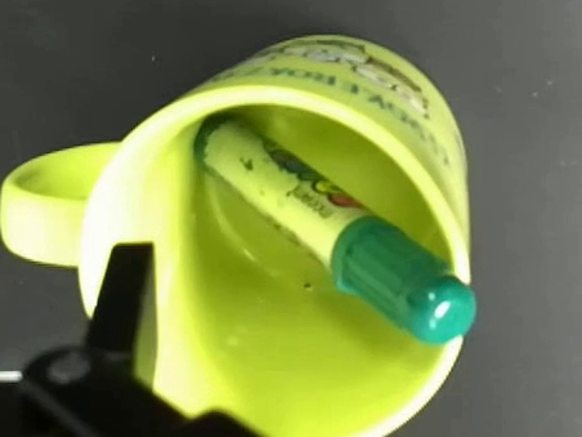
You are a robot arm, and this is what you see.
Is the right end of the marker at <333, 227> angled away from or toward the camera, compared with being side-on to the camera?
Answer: Toward.
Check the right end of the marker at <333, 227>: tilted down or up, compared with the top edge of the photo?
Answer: Down.
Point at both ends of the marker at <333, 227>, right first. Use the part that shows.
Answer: <465, 332> and <206, 126>
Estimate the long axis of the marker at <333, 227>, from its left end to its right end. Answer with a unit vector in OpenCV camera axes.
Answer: [0.45, 0.38, -0.81]
